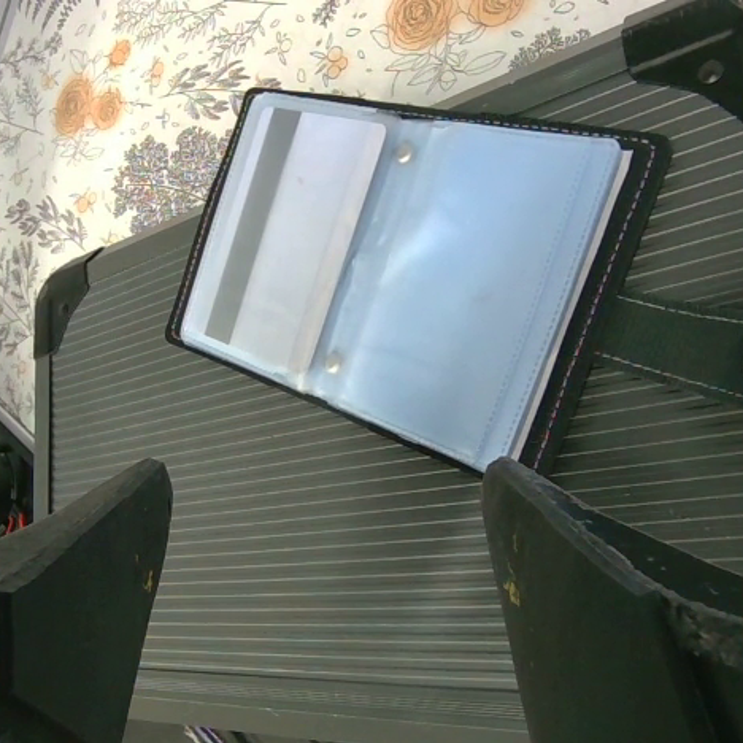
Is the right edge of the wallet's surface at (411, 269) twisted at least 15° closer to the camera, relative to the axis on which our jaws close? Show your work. Normal (right, down, forward): [-0.48, -0.10, -0.87]
Line between the fingertips: [1.00, -0.01, 0.05]
Result: Yep.
